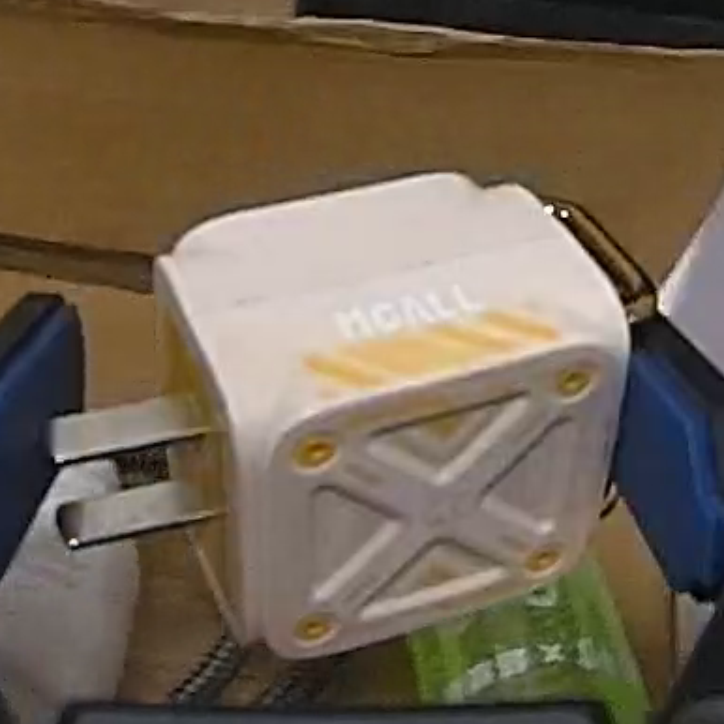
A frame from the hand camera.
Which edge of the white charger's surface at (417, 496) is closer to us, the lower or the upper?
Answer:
upper
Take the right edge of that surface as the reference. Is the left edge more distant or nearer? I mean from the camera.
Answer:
nearer
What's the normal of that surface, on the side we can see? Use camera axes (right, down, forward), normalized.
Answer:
[0.34, 0.55, -0.76]
